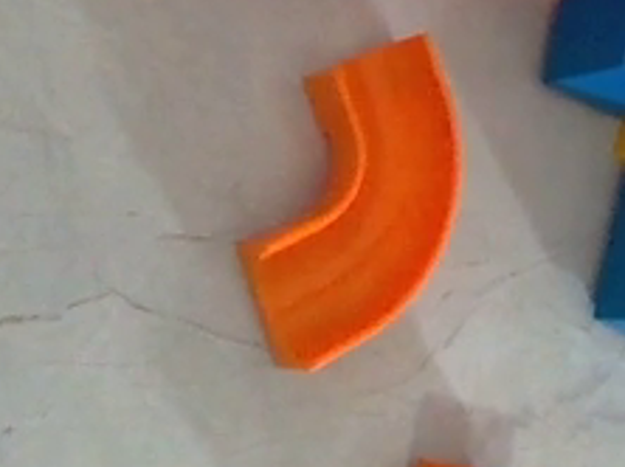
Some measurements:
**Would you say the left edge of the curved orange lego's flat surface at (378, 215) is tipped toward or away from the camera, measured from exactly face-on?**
toward

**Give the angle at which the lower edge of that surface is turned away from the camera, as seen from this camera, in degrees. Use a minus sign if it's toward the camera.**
-3

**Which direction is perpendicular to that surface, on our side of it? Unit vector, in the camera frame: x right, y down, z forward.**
(0.23, -0.03, -0.97)

